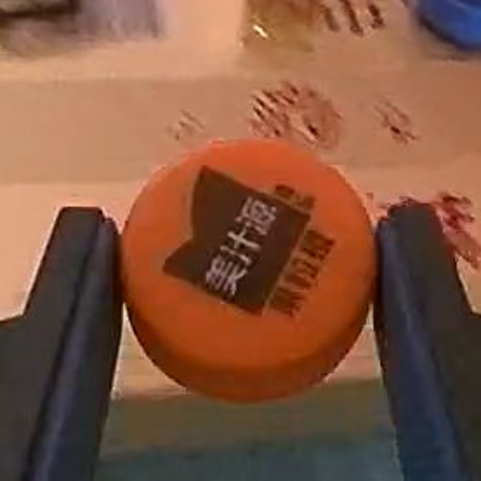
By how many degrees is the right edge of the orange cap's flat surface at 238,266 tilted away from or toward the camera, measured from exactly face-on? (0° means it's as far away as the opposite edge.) away by 1°
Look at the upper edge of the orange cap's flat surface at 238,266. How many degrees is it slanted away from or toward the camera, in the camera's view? away by 21°
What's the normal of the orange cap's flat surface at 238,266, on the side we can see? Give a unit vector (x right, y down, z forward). x=0.02, y=-0.39, z=-0.92
